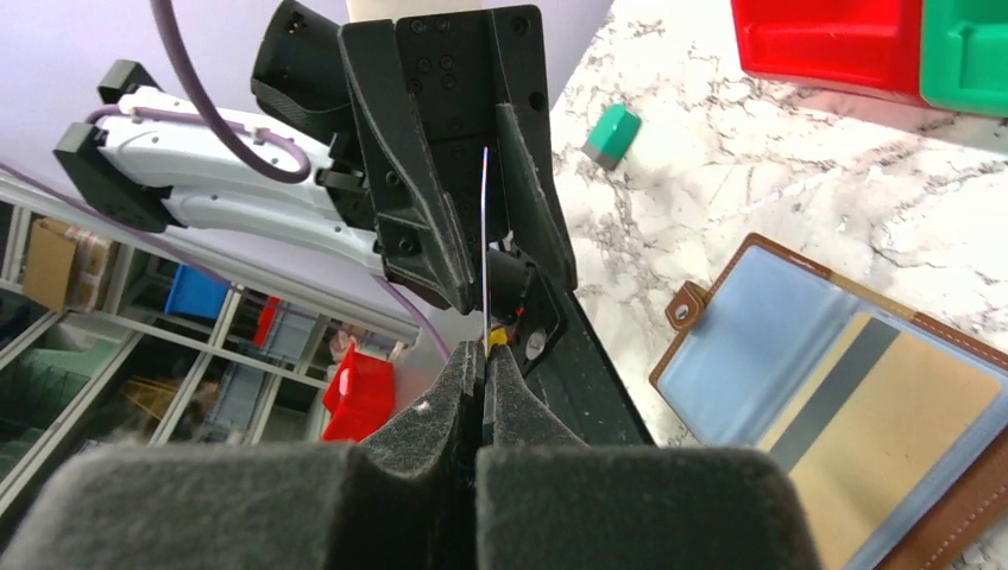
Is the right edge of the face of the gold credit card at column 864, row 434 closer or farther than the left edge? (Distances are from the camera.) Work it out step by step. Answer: Normal (right, down, forward): [-0.86, -0.35, -0.36]
Result: Closer
